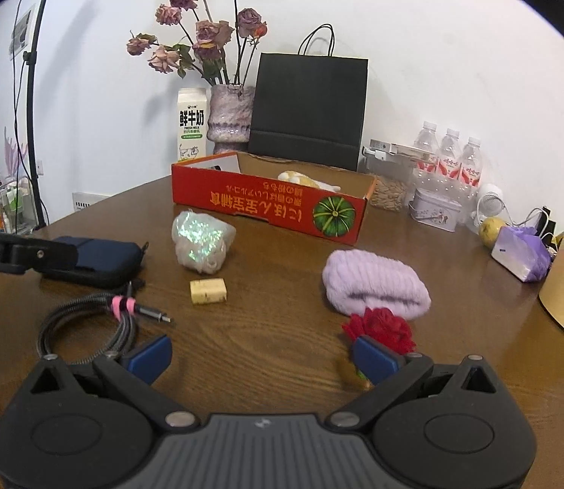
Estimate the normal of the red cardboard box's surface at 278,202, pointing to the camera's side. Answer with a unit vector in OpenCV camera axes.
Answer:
[-0.37, 0.41, -0.83]
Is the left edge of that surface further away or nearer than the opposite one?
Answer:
further away
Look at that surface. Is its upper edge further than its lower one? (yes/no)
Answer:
no
